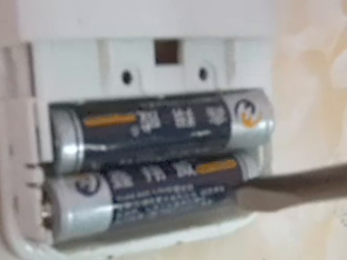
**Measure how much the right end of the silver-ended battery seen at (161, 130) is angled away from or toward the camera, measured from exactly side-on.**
33 deg away.

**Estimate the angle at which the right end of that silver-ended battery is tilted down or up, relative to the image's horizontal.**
6 deg up.

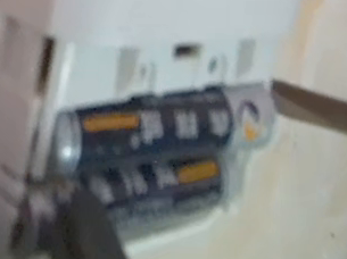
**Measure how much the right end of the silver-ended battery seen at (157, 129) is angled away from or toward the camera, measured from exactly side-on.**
46 deg away.

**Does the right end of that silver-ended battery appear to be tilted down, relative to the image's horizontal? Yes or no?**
No.

